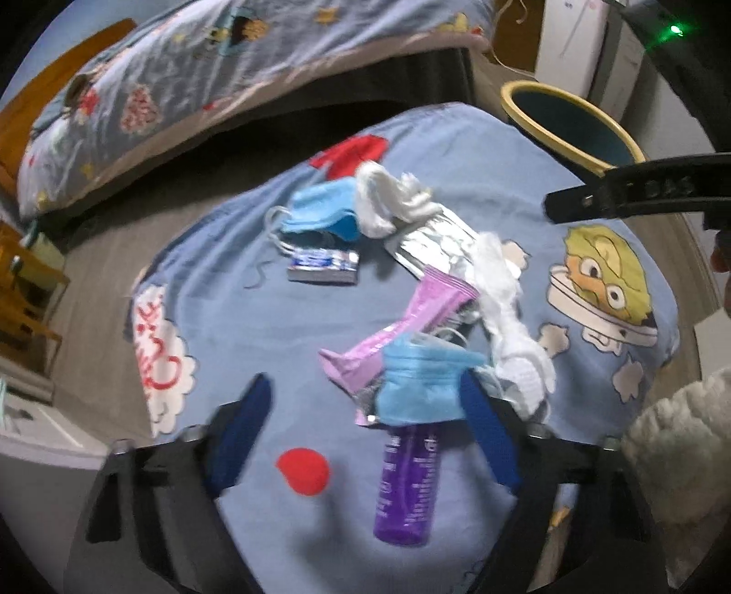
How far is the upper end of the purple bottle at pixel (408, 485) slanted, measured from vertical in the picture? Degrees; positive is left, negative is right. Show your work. Ends: upper (414, 423); lower (399, 546)
Result: -7
